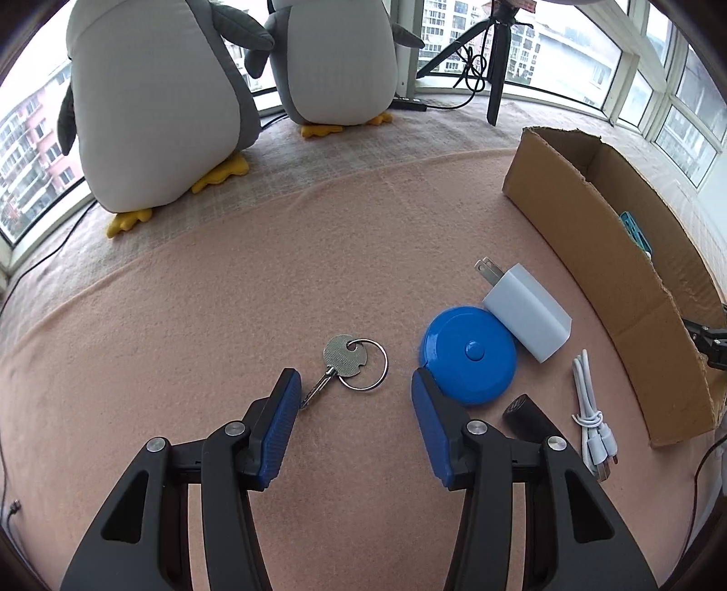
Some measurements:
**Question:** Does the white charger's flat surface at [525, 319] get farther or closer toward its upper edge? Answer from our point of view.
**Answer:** Closer.

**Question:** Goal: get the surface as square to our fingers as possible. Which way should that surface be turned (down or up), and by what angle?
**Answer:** Turn it up by 5°.

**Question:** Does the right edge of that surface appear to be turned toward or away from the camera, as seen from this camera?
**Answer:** Toward.

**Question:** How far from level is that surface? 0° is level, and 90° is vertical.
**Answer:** 61°.

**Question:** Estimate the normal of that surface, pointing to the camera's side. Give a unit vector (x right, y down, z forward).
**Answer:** x=-0.66, y=0.23, z=-0.72

